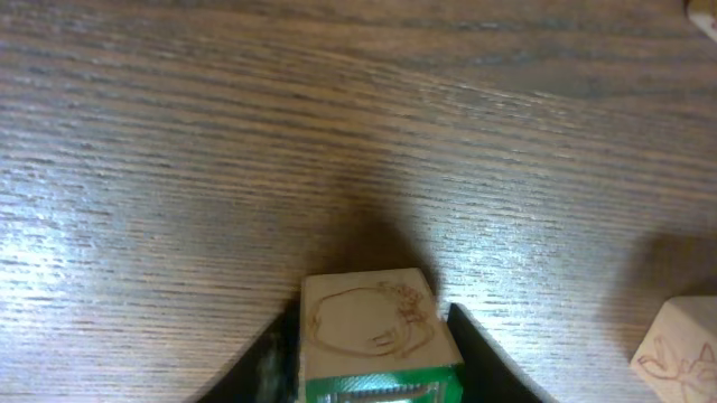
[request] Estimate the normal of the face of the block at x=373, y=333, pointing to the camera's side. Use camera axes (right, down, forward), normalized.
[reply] x=0.01, y=-0.82, z=-0.57
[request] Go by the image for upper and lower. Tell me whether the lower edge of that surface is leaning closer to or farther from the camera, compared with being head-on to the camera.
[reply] closer to the camera
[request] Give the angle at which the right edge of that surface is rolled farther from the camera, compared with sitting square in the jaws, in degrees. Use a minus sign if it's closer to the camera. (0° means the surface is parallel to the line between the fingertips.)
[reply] 0
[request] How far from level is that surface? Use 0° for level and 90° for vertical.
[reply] 80°
